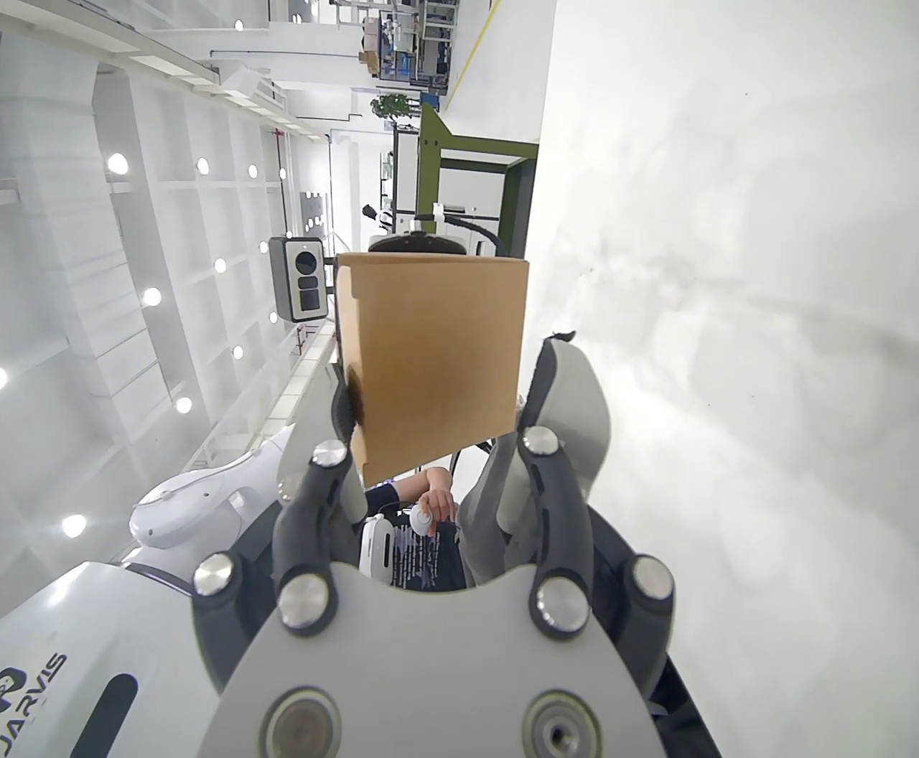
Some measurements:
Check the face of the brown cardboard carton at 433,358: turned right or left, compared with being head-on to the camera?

Right

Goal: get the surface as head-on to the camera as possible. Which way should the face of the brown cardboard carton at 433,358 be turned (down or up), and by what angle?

Turn it 16 deg up

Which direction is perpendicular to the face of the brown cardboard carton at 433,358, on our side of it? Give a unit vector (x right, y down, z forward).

(0.46, 0.30, -0.84)

